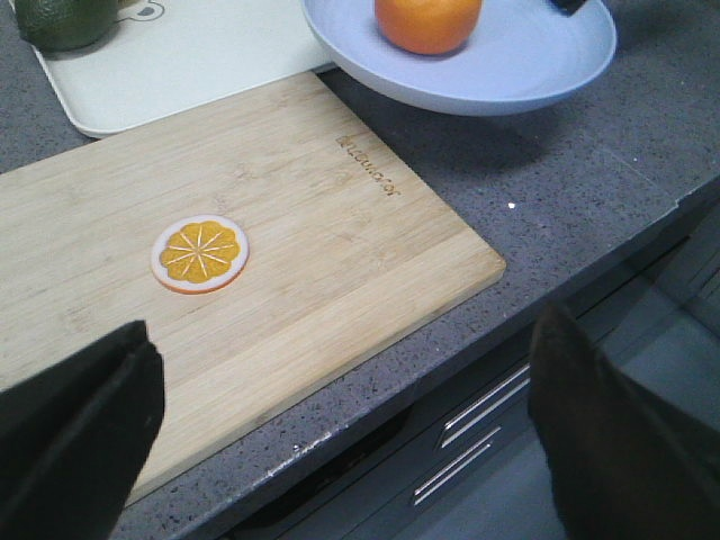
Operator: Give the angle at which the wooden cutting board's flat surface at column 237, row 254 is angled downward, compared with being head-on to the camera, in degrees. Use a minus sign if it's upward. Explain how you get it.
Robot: Normal (right, down, forward): [0.05, -0.58, -0.81]
Result: -37
